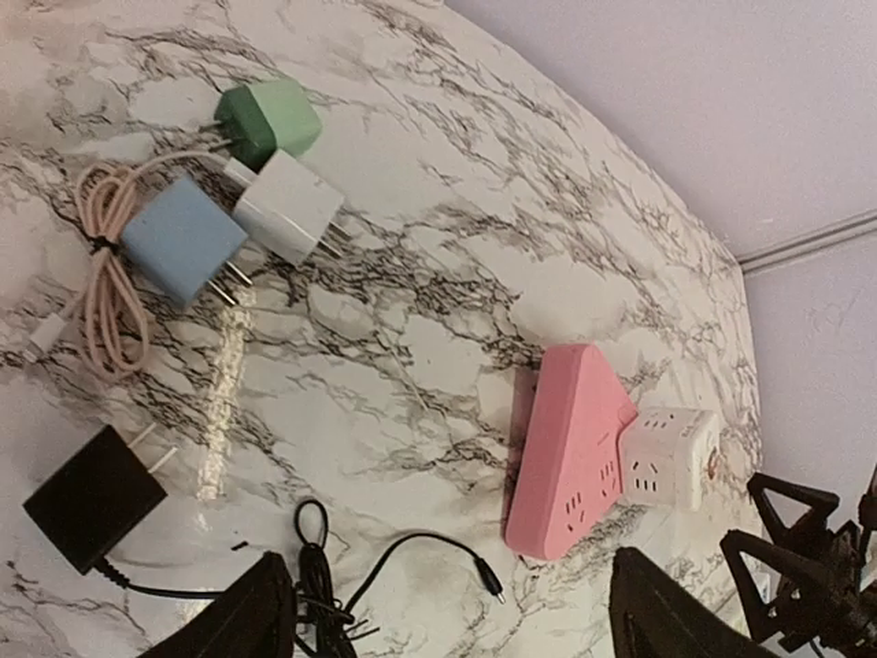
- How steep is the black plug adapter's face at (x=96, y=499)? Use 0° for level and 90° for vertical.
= 3°
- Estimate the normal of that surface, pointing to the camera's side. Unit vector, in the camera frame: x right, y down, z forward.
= [0.57, -0.29, -0.77]
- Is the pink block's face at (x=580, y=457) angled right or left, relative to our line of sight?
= Right
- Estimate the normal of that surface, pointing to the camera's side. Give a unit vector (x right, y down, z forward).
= [0.64, -0.05, -0.77]
